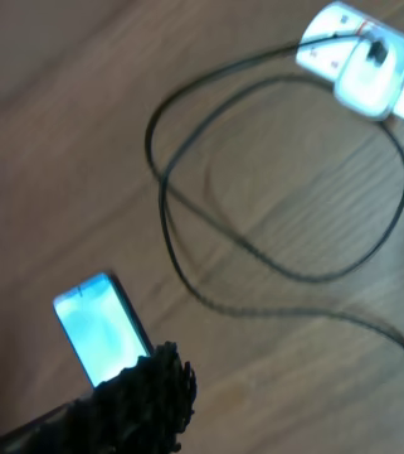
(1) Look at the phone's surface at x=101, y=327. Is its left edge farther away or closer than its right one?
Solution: Farther away.
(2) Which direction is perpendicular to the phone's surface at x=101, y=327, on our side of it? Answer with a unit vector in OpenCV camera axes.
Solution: (-0.53, 0.05, -0.85)
